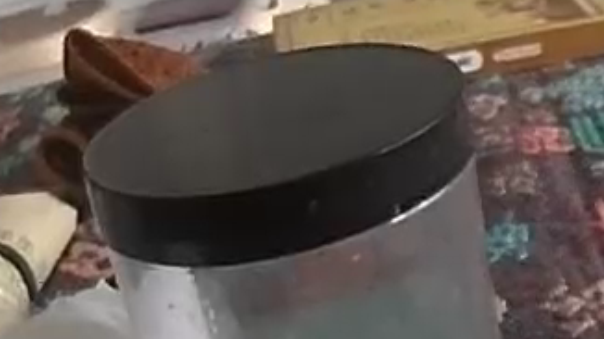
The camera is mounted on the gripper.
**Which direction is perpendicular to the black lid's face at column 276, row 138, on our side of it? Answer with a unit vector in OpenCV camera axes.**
(-0.22, -0.90, -0.39)

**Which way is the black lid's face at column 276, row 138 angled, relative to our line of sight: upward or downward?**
Up

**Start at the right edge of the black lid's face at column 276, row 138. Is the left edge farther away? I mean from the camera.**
Yes

